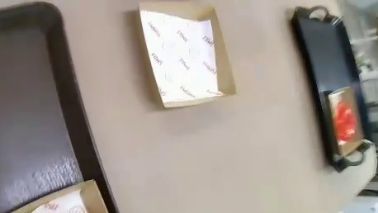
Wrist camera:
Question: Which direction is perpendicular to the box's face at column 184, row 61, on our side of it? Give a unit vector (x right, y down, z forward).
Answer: [0.58, -0.19, -0.79]

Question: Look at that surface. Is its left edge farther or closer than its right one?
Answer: closer

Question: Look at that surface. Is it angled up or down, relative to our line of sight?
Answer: up

